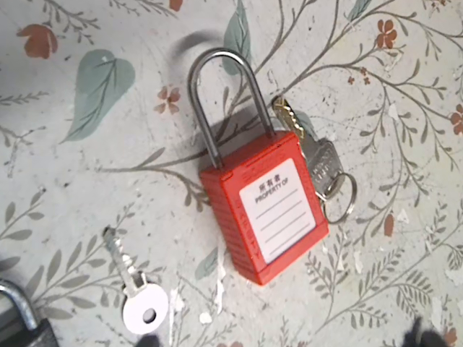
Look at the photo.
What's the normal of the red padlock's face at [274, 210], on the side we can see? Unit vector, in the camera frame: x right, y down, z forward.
x=0.46, y=0.10, z=-0.88
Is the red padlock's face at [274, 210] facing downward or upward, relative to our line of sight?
downward
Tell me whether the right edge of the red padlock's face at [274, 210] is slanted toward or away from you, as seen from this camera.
away from me
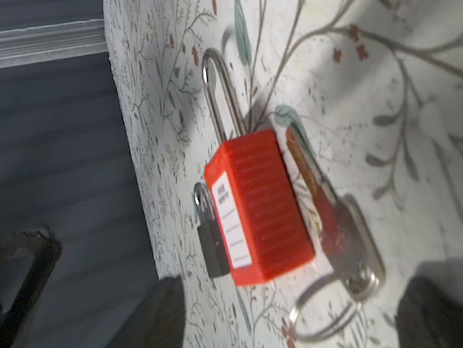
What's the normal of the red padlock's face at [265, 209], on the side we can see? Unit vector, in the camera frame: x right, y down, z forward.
x=0.11, y=-0.21, z=-0.97
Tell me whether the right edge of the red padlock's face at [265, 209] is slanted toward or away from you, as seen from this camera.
away from me
